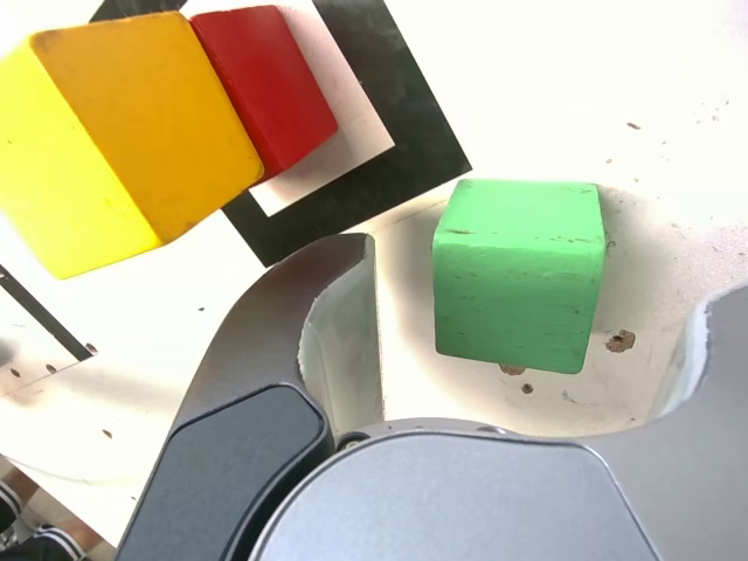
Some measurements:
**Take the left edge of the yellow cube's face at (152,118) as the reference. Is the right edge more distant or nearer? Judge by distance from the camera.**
more distant

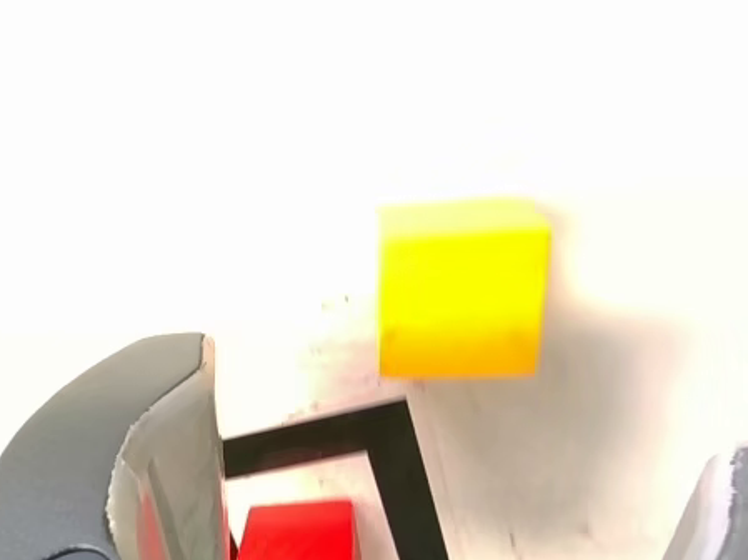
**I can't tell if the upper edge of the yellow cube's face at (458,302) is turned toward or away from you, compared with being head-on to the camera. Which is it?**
toward

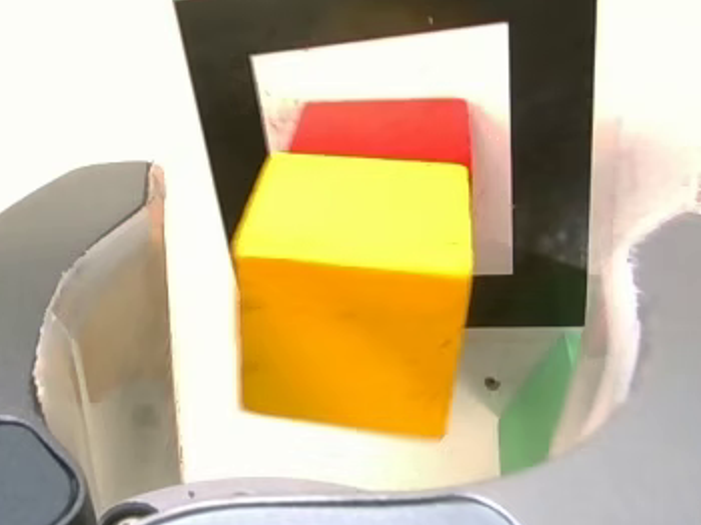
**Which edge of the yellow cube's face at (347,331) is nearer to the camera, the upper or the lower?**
upper

